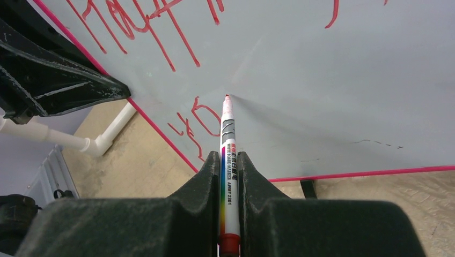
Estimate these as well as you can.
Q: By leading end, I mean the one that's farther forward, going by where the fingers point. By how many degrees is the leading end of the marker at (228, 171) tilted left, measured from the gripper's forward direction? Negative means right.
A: 1
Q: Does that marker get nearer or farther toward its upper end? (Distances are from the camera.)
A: Farther.
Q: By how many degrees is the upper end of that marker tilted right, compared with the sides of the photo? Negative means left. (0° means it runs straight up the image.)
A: -1
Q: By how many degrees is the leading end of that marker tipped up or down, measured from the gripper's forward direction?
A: 15° down.
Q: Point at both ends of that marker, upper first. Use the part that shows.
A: (227, 95) and (229, 256)
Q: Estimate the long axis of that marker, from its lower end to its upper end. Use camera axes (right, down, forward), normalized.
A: x=-0.01, y=-0.52, z=0.86
